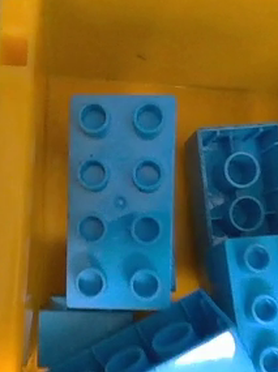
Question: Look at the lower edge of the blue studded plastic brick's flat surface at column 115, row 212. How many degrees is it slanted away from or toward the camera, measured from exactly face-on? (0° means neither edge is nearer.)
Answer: Toward by 7°

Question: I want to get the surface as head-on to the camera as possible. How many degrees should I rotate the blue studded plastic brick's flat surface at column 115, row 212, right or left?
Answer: Turn it left by 2°

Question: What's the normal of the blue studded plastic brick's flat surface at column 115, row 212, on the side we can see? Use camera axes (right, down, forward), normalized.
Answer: x=0.07, y=-0.18, z=-0.98

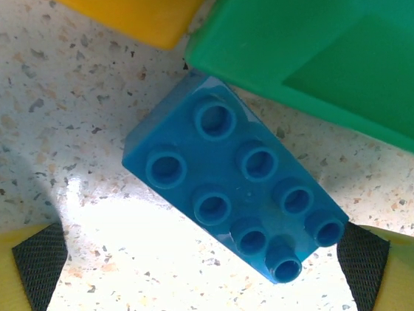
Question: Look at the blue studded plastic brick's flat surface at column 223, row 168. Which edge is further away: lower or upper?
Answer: Lower

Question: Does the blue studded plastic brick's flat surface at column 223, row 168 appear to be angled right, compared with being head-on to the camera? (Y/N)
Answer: Y

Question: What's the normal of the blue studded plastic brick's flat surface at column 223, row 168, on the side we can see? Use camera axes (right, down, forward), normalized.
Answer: x=0.22, y=0.41, z=-0.89

